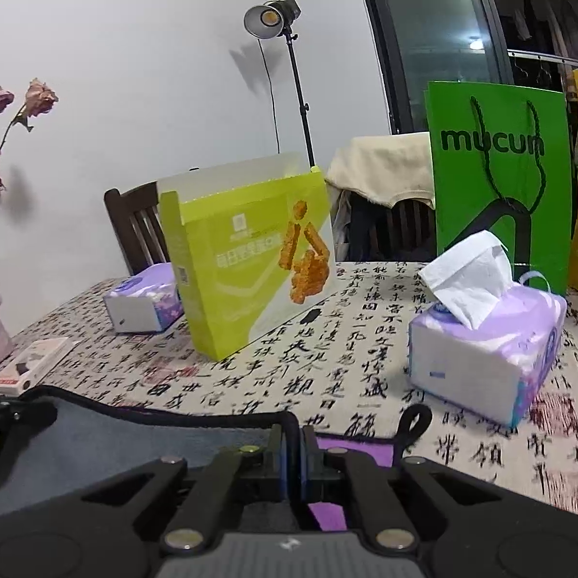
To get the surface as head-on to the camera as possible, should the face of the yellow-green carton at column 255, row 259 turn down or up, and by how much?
Turn it up by 8 deg.

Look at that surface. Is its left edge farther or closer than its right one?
Closer.

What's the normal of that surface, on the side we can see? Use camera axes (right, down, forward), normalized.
(0.71, 0.17, -0.68)

